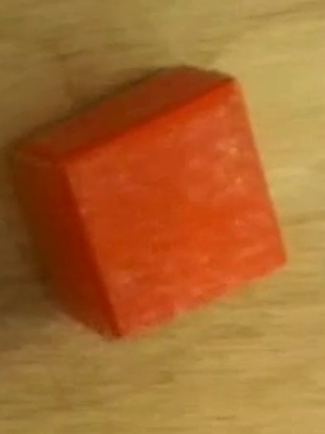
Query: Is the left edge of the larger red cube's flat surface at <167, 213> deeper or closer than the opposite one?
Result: Closer.
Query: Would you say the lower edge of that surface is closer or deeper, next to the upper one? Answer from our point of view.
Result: Deeper.
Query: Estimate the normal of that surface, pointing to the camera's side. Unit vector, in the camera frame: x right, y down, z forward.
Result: (0.49, 0.22, -0.84)
